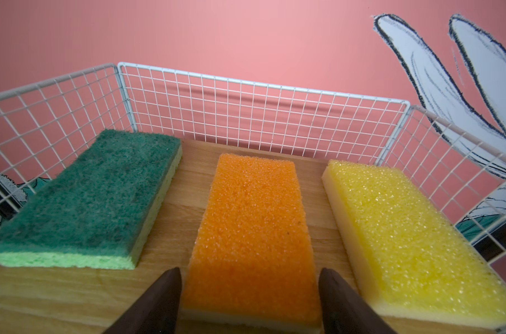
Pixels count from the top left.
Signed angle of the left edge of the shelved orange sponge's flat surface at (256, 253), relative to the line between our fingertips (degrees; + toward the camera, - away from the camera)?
5
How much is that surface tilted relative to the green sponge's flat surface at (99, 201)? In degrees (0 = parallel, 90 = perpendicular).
3 deg
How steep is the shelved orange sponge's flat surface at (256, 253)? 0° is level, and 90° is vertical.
2 deg
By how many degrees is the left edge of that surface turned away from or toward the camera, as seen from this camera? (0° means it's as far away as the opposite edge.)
toward the camera by 8 deg
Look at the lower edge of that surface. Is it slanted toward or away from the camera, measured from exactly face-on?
toward the camera
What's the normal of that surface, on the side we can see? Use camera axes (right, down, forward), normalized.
(0.10, -0.77, -0.63)
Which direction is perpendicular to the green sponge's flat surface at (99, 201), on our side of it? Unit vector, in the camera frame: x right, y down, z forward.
(0.14, -0.78, -0.61)
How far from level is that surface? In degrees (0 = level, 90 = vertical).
2 deg
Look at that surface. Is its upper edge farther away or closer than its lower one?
farther away
